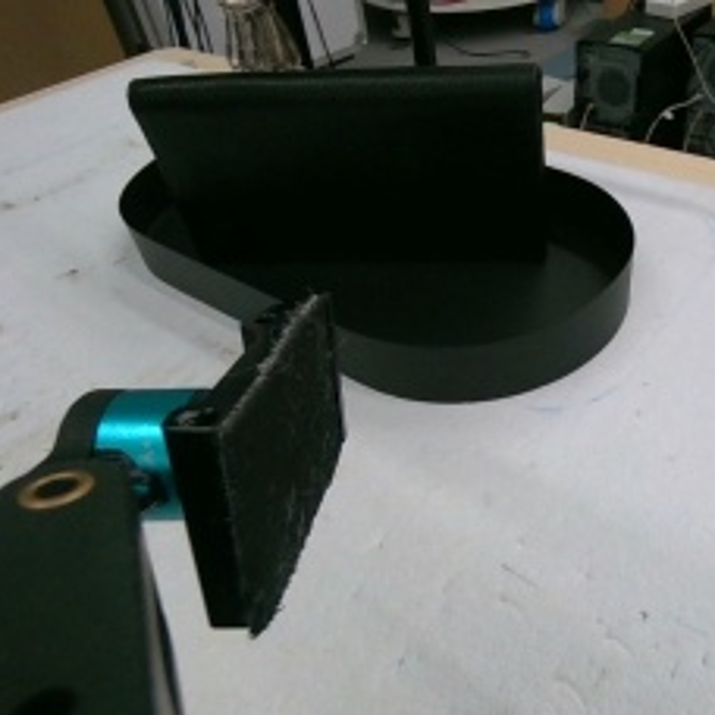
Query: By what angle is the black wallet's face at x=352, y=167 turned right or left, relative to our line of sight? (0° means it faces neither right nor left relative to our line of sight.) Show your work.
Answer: Normal (right, down, forward): [-0.26, 0.68, -0.69]
Result: 18 deg left.
